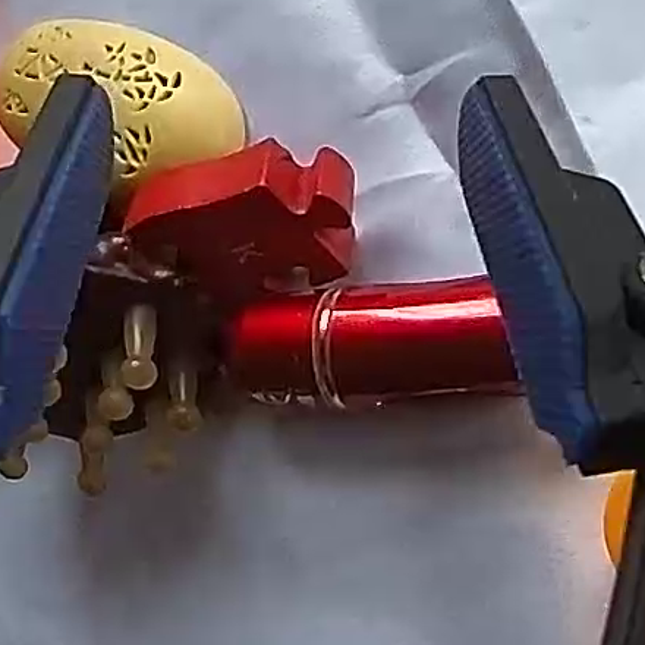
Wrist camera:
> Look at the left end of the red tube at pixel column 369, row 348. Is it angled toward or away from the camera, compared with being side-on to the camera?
Away
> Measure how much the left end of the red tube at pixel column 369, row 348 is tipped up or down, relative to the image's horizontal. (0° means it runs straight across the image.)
6° down
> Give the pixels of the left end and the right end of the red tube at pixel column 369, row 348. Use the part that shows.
column 223, row 358 and column 513, row 330
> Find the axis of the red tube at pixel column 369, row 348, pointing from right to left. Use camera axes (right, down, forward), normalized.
x=-0.94, y=0.09, z=0.33
